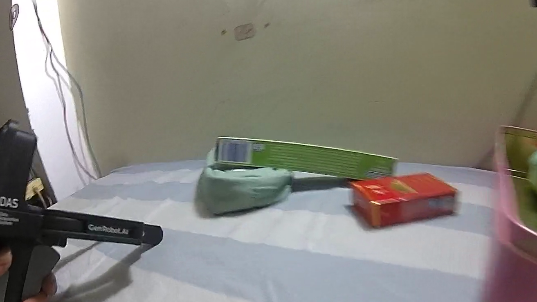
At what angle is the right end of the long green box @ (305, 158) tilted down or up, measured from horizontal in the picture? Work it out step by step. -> Ends: right (394, 171); left (215, 151)
Result: Down by 6°
